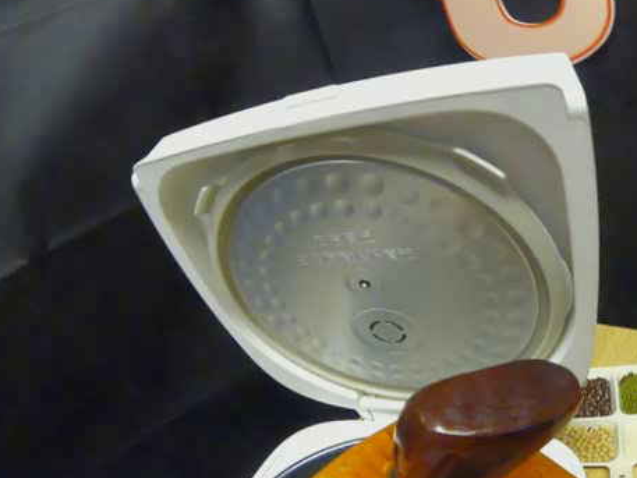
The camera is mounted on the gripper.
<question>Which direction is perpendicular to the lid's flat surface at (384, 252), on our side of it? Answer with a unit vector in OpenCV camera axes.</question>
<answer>x=-0.41, y=0.55, z=-0.73</answer>
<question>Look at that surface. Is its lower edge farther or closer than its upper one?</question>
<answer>Farther</answer>
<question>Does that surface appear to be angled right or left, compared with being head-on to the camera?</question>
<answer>Left</answer>
